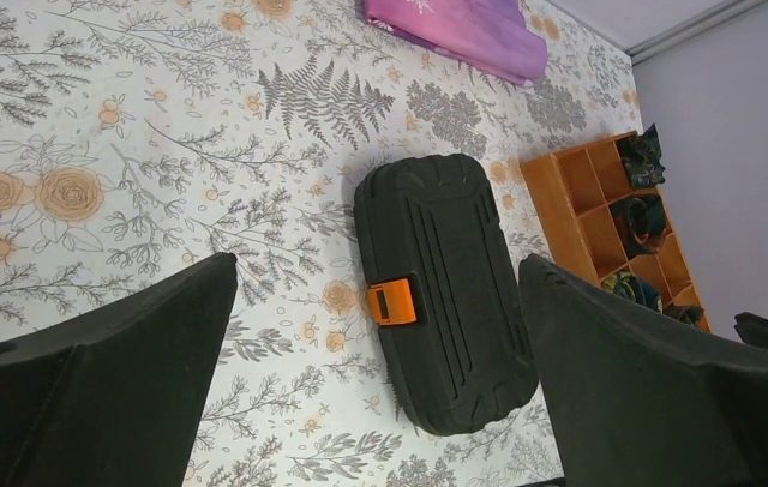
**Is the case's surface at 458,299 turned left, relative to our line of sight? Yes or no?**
No

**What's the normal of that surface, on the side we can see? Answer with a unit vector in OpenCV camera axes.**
(0.55, -0.18, -0.81)

